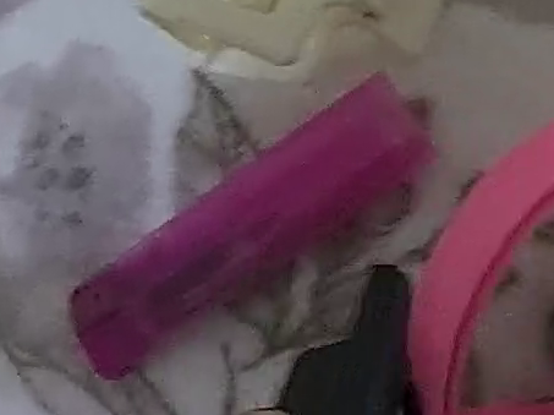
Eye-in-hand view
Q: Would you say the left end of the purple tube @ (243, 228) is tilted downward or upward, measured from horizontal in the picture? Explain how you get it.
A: Ends: left (75, 344); right (413, 112)
Result: Downward.
